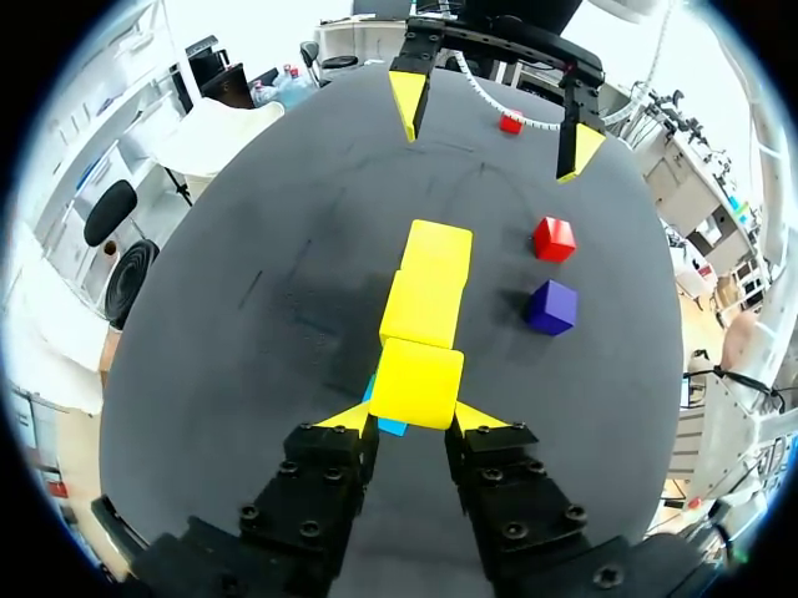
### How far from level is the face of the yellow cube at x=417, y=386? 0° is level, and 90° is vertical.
7 degrees

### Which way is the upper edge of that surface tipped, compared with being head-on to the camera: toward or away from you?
away

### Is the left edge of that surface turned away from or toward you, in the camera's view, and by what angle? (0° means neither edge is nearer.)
2 degrees away

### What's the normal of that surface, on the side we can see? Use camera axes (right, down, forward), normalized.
[-0.09, -0.46, -0.88]

